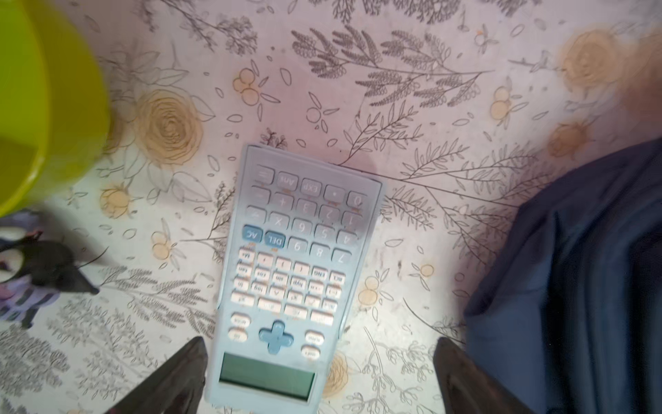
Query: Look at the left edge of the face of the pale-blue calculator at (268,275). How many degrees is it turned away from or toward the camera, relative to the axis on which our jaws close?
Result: away from the camera by 1 degree
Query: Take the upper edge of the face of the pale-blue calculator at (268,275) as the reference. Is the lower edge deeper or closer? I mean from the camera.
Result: deeper
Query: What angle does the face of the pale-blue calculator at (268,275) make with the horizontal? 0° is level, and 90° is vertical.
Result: 1 degree
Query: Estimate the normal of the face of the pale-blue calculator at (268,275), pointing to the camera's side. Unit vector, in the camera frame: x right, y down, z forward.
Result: [0.04, 0.20, -0.98]
